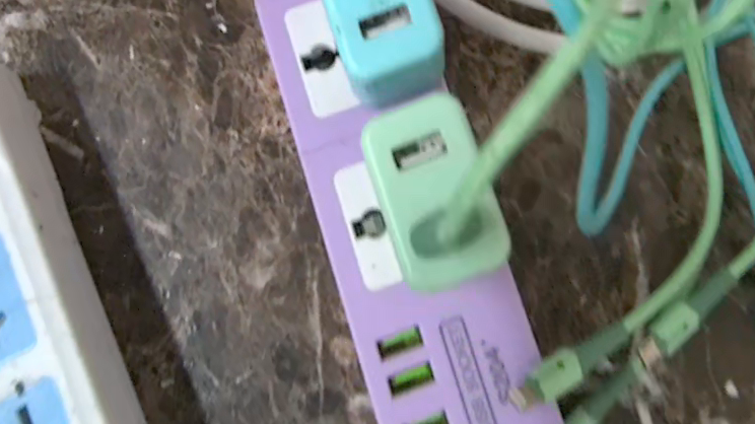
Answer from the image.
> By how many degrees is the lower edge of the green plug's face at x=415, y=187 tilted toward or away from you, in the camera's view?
toward me by 4°
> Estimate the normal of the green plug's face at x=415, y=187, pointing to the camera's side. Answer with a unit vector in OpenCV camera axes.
(-0.12, -0.03, -0.99)
